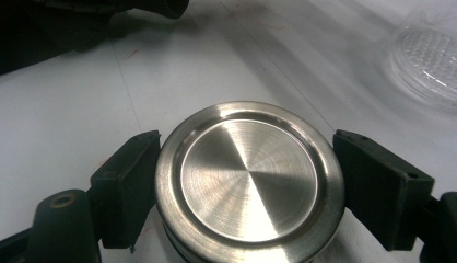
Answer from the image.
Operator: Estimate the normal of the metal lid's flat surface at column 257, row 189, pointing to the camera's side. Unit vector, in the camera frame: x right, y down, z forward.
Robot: x=0.00, y=-0.56, z=-0.83
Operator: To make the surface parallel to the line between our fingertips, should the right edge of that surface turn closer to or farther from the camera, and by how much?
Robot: Turn it farther from the camera by 1 degree
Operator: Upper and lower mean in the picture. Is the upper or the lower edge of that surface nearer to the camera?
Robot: The lower edge
